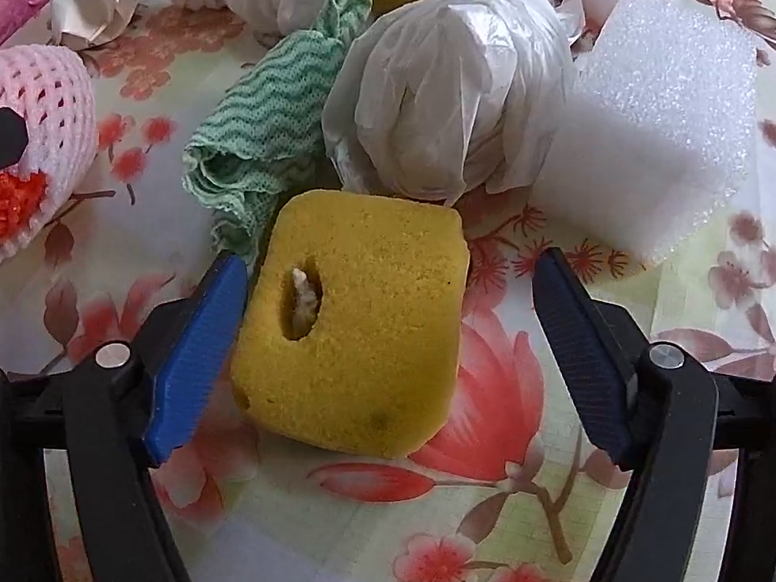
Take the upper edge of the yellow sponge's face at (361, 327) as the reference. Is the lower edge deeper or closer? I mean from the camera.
closer

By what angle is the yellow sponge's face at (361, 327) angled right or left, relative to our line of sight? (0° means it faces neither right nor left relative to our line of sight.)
6 deg left

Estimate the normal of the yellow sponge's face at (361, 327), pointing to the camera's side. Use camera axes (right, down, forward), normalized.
(-0.05, -0.31, -0.95)

